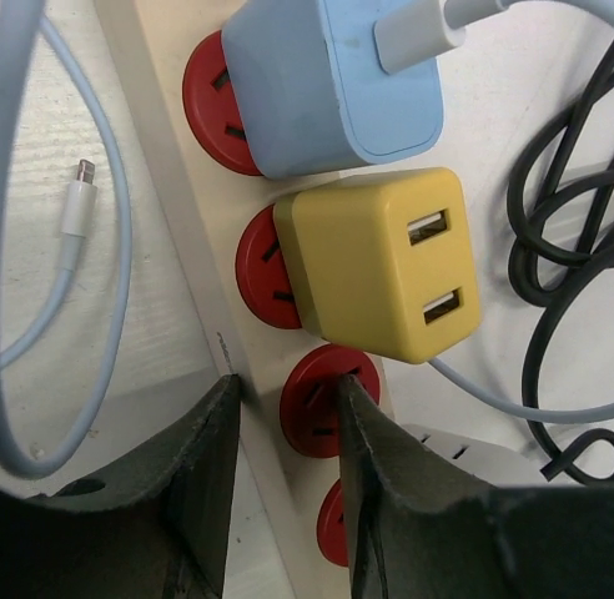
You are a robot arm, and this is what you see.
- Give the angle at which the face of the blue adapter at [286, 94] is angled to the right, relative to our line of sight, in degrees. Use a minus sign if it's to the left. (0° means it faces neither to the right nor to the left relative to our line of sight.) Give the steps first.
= Normal (right, down, forward): x=-0.74, y=0.36, z=-0.57
Result: -50
